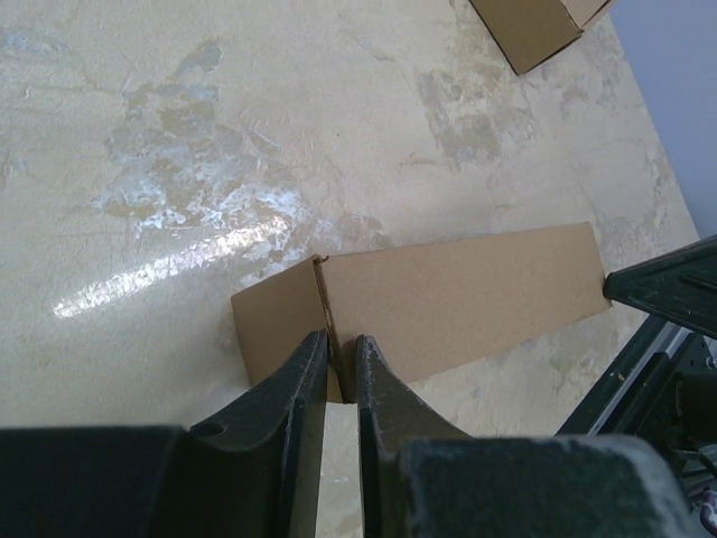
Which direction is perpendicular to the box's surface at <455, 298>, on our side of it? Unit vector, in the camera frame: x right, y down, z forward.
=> x=0.51, y=-0.20, z=-0.83
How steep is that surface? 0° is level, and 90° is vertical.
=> 1 deg
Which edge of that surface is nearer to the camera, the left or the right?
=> left
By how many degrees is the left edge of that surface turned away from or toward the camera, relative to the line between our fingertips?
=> toward by 31 deg
